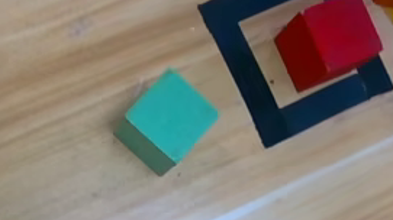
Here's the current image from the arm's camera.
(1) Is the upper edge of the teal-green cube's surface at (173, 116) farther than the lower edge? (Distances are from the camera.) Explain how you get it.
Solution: Normal (right, down, forward): x=0.27, y=-0.28, z=-0.92
Result: Yes
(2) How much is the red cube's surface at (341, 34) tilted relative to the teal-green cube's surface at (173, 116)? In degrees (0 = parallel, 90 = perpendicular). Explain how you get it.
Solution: Normal (right, down, forward): x=0.28, y=-0.27, z=-0.92
Other normal: x=0.27, y=-0.28, z=-0.92
Result: 1°
